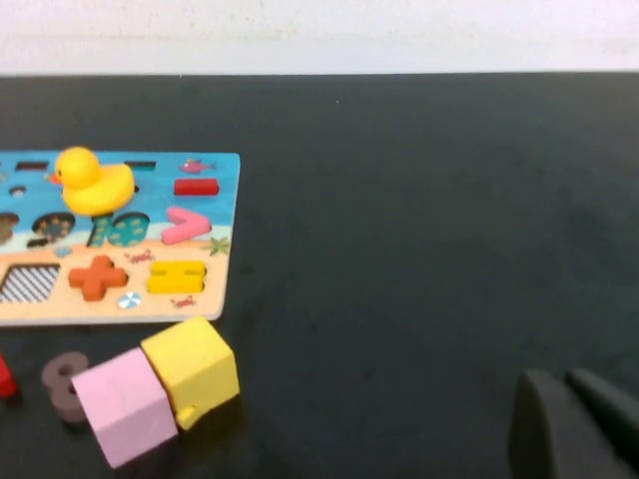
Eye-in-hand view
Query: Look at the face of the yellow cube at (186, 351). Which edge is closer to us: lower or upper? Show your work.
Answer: Normal (right, down, forward): x=0.06, y=-0.74, z=-0.67
Result: lower
